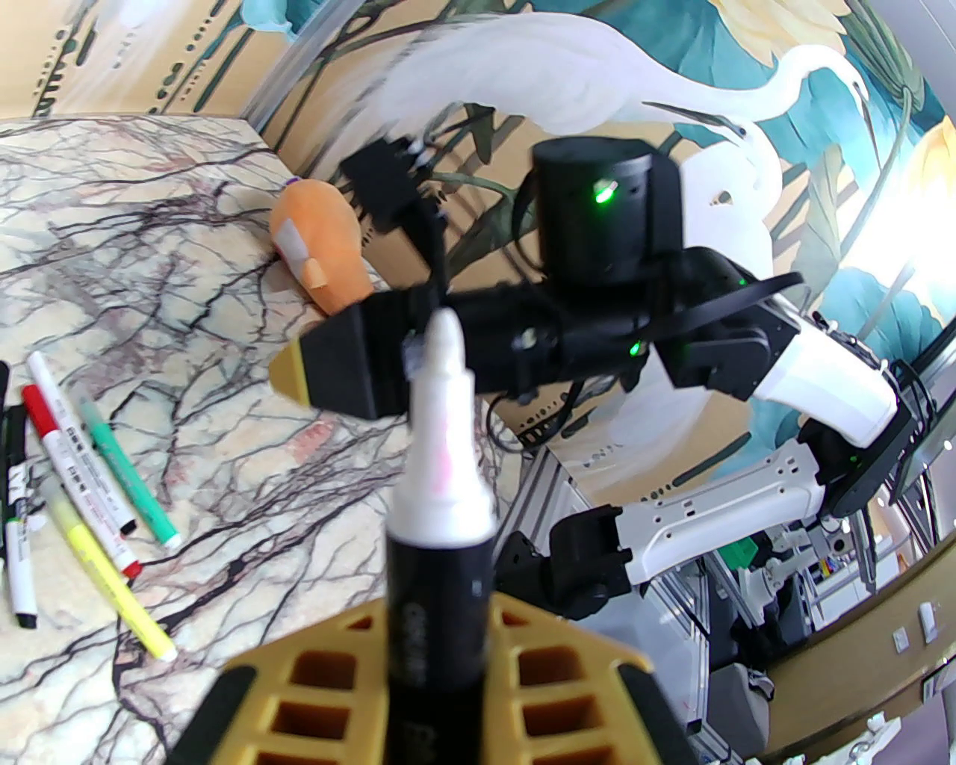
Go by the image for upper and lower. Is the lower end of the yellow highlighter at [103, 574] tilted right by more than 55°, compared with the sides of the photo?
No
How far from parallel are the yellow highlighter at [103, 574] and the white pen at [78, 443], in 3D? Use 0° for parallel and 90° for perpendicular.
1°
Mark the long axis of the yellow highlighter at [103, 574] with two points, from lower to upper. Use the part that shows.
[172, 660] and [45, 480]
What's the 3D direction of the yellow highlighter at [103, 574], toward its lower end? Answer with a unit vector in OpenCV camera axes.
[0.65, 0.76, 0.03]
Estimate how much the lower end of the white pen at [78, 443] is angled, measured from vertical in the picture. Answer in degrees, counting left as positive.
-29
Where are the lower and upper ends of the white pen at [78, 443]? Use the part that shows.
[133, 531] and [33, 352]
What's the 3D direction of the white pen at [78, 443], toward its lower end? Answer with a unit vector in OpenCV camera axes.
[0.64, 0.77, 0.04]
